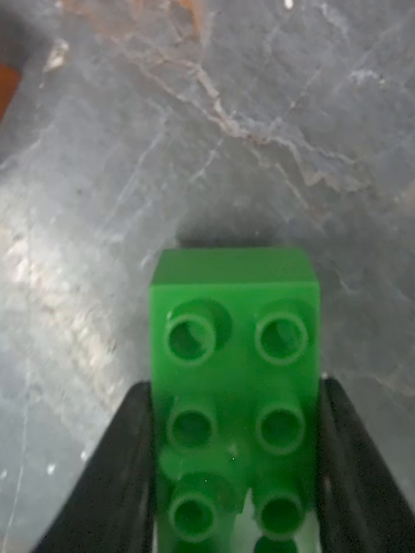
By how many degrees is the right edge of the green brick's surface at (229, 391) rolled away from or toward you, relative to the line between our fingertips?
Away by 1°
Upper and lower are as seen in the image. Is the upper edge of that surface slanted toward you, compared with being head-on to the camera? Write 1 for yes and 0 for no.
1
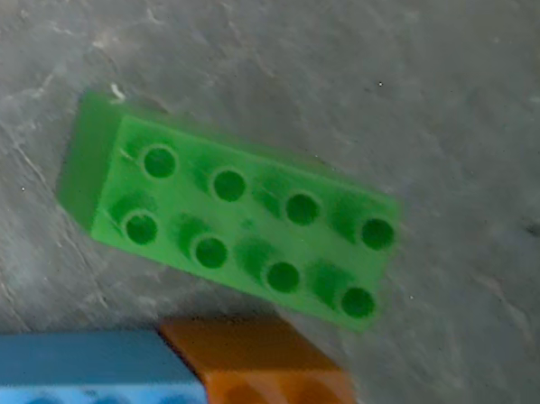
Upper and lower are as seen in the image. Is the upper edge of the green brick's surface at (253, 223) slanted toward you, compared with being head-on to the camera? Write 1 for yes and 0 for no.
1
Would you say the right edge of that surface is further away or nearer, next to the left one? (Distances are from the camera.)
Further away
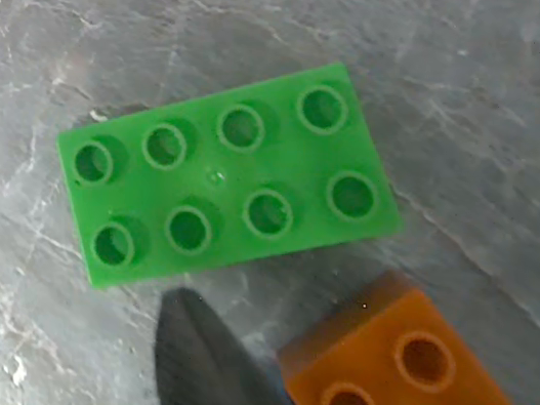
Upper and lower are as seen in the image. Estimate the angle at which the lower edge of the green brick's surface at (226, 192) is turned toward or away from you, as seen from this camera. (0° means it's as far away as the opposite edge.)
Away by 4°
